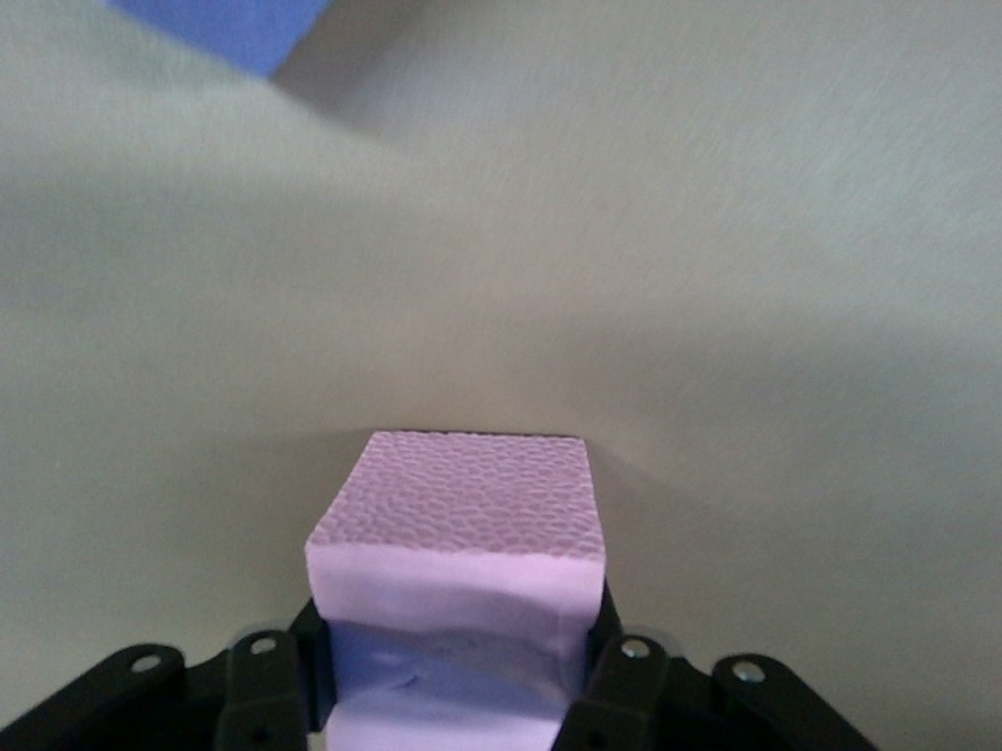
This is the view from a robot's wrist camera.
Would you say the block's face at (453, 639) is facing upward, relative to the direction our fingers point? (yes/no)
No.
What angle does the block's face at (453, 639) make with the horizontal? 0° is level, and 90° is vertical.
0°.
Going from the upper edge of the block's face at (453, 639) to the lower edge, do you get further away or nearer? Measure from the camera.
Further away.
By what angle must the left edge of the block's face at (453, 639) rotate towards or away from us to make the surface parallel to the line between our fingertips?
Turn it 2° towards us.
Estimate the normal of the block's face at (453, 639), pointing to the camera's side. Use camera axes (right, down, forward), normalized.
[-0.05, 0.27, -0.96]
